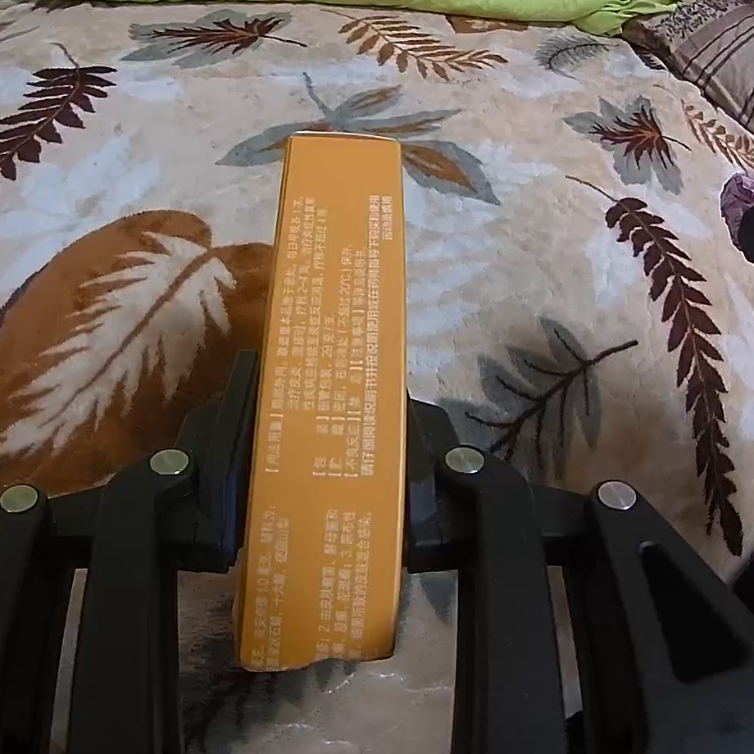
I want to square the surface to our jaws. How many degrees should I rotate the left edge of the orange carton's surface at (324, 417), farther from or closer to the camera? Turn it closer to the camera by 1 degree
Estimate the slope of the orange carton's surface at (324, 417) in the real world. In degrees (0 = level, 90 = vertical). 20 degrees
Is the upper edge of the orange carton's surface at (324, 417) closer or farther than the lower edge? Farther
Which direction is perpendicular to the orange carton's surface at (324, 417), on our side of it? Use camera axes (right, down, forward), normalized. [0.10, -0.24, -0.97]
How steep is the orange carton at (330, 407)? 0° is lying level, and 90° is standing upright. 18 degrees
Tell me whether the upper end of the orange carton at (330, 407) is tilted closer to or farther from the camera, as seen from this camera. Farther
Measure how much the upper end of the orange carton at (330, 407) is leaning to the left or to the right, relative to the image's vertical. Right by 3 degrees
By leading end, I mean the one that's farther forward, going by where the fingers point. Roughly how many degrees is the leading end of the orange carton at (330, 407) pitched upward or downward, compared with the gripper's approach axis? Up by 45 degrees
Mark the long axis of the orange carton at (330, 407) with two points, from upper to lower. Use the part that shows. (343, 134) and (312, 675)
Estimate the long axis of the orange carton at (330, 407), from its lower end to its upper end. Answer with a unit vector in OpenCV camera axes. [0.02, -0.97, 0.24]
